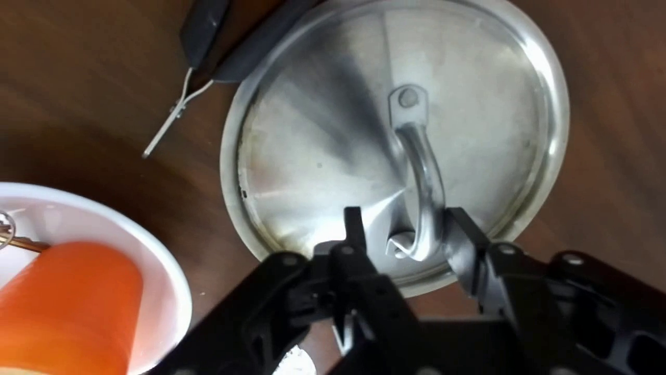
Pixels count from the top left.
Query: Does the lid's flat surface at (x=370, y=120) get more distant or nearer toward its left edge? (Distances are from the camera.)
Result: Nearer
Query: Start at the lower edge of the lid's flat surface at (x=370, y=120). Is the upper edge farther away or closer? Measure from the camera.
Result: Closer
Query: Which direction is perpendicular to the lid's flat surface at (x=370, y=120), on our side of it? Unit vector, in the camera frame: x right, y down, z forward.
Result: x=0.11, y=0.47, z=-0.88
